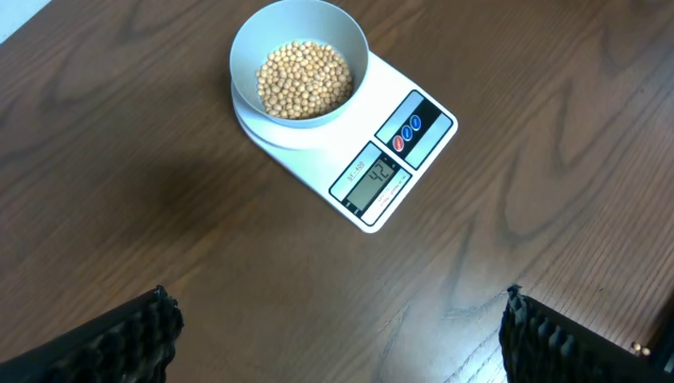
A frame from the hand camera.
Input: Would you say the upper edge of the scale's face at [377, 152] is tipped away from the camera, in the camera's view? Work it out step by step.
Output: Normal (right, down, forward): [0.08, -0.15, -0.99]
Result: yes
